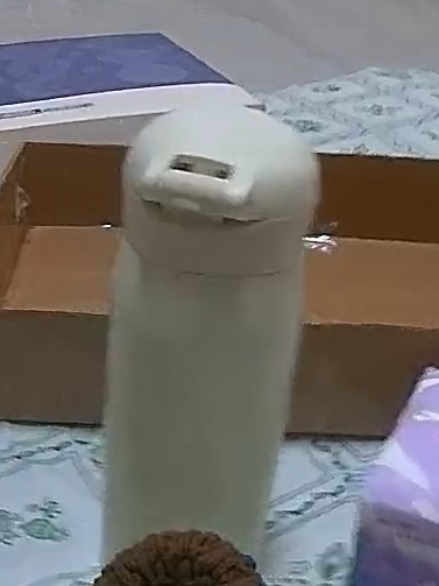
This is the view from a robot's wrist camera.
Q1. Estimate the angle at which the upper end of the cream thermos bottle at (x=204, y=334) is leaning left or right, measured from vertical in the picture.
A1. 5° right

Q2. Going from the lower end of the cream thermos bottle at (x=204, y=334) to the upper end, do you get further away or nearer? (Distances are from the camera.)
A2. nearer

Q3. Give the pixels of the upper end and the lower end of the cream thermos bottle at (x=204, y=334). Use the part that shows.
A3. (x=225, y=104) and (x=186, y=564)

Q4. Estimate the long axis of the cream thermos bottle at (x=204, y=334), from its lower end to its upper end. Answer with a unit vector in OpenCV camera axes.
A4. [0.08, -0.89, -0.45]

